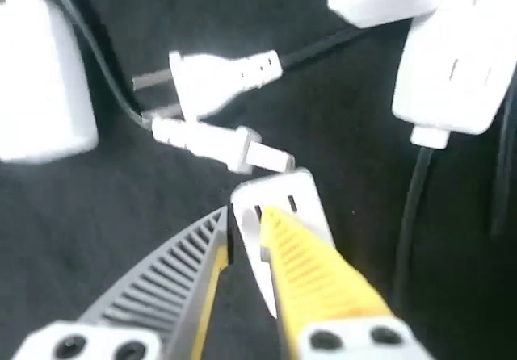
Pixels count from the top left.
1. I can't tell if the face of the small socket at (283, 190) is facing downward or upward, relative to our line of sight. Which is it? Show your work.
Normal (right, down, forward): [-0.11, 0.14, -0.98]
Result: Down
